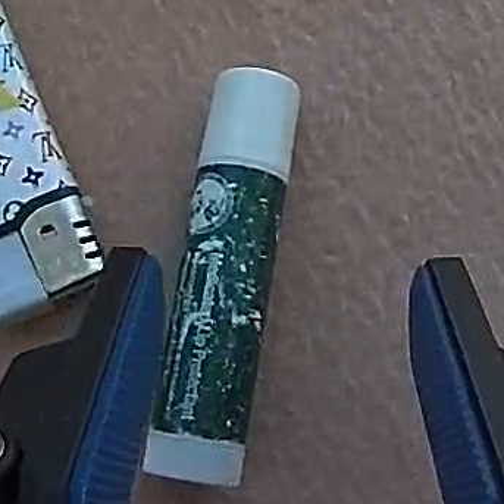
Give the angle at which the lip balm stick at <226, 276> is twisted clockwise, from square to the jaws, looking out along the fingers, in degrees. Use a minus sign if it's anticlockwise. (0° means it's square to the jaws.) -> 12
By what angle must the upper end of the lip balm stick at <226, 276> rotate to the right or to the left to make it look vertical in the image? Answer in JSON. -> {"turn": "left", "degrees": 10}
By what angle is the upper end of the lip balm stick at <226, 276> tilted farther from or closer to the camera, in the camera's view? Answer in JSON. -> {"direction": "farther", "degrees": 13}
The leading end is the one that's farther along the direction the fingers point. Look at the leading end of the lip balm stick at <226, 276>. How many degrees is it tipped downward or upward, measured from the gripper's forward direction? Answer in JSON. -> {"direction": "up", "degrees": 47}
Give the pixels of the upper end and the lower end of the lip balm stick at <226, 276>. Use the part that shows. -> <263, 68> and <191, 482>
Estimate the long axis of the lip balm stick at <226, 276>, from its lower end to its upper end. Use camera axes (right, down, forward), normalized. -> (0.16, -0.96, 0.24)
